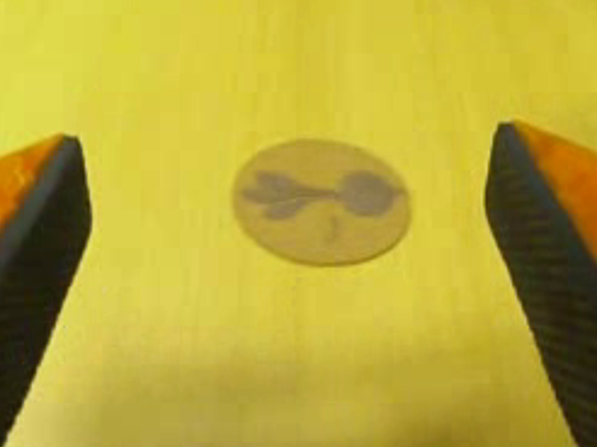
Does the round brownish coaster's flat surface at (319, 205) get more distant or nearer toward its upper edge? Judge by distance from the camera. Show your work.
Normal (right, down, forward): (0.19, -0.46, -0.87)
Result: More distant

